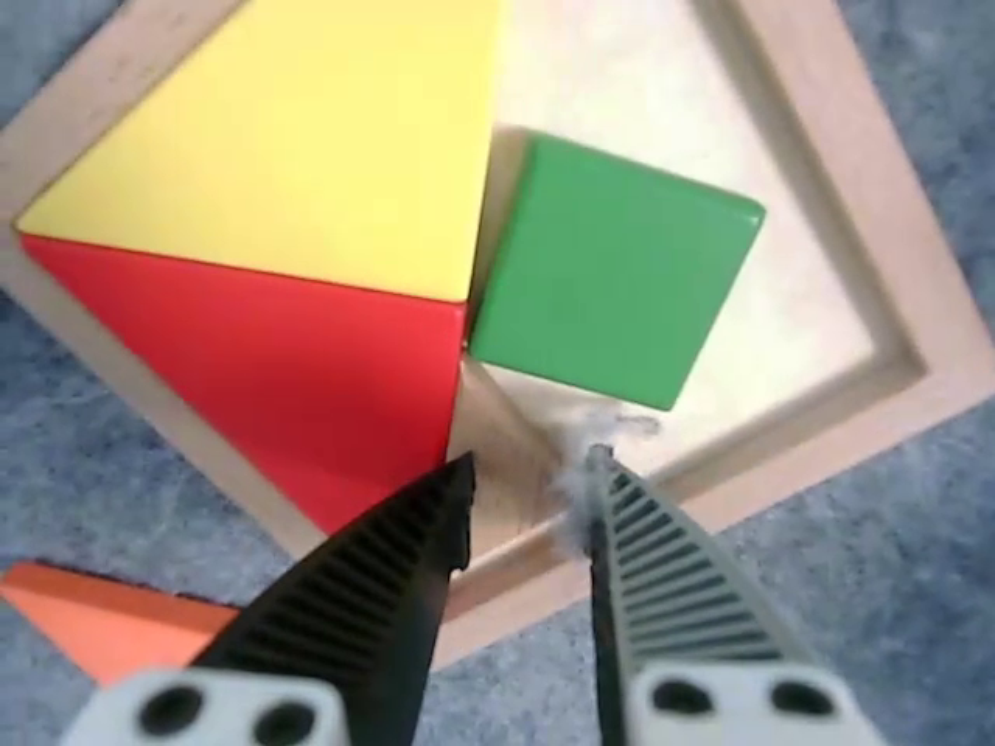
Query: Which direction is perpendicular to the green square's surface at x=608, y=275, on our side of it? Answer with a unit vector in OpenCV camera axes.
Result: (-0.02, 0.47, -0.88)
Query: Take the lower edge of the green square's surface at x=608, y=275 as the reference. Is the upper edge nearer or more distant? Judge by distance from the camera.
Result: Nearer
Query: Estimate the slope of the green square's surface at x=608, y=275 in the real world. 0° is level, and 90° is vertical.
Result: 2 deg
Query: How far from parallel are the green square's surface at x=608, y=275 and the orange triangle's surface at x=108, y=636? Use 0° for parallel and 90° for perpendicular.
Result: 2 deg
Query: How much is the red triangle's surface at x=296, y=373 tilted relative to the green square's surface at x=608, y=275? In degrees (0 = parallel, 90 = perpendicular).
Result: 2 deg
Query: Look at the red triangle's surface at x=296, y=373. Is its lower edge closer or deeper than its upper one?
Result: Deeper
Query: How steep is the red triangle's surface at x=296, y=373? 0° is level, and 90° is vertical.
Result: 1 deg
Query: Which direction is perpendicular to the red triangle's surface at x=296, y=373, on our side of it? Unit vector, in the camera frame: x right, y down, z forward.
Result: (-0.05, 0.49, -0.87)
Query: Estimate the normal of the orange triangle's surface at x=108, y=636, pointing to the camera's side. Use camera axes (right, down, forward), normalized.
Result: (-0.05, 0.45, -0.89)
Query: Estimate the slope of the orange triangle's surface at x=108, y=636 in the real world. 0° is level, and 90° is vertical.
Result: 1 deg
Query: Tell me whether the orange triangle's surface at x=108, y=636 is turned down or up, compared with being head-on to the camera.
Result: Down
